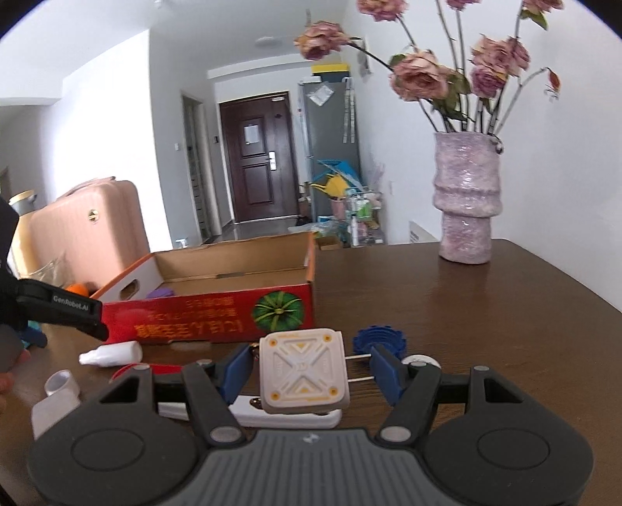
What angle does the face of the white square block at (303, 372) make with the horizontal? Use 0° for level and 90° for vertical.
29 degrees

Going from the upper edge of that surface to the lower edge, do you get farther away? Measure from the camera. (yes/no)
no

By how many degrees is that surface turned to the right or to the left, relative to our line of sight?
to the left by 1 degree

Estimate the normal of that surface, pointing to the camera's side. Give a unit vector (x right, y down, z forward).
[0.00, -0.69, -0.73]

